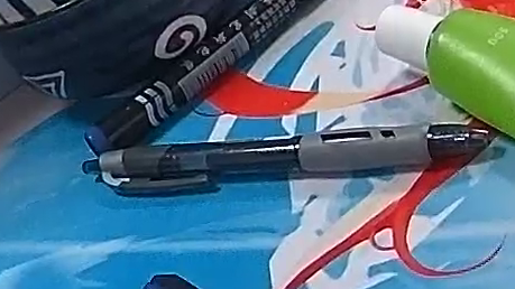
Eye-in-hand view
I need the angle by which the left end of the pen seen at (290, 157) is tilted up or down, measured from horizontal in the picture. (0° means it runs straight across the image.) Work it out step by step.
Ends: left (83, 173); right (493, 135)
Result: 5 deg down
